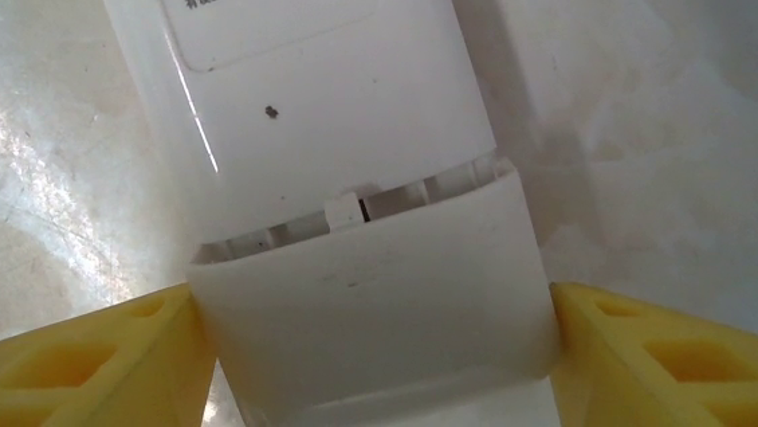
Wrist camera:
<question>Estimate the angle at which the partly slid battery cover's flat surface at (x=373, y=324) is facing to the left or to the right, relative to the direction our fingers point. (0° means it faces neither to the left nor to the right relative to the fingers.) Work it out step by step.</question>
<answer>Normal (right, down, forward): (0.02, 0.31, -0.95)
Fingers: (-0.01, -0.60, 0.80)
Result: 1 degree right</answer>
